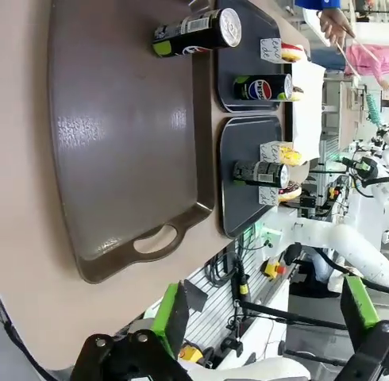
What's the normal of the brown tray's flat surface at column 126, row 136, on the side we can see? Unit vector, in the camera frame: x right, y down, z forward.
(0.80, 0.10, -0.59)
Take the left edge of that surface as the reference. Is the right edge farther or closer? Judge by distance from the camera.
Farther.
